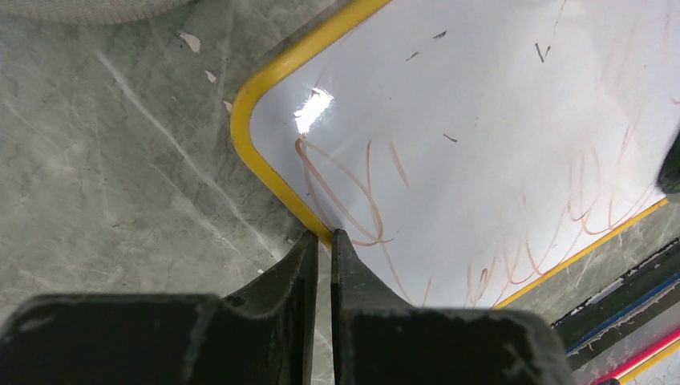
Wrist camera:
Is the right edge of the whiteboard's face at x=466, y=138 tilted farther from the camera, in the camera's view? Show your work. Normal (right, down, forward): (0.29, 0.53, -0.79)
Result: Yep.
